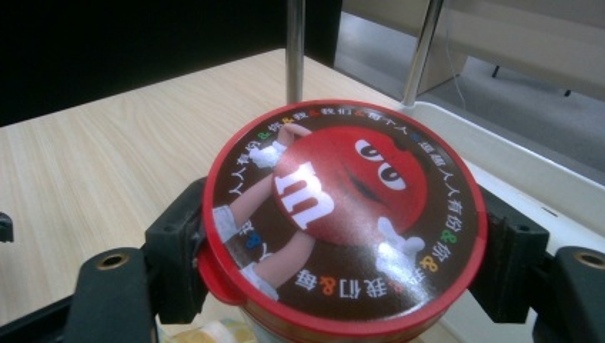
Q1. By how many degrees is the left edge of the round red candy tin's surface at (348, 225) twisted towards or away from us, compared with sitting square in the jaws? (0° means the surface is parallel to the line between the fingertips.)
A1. 1° towards

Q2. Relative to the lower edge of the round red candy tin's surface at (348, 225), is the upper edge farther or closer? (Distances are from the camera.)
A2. farther

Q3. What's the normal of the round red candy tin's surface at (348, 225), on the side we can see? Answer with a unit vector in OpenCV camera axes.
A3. x=0.03, y=-0.60, z=-0.80

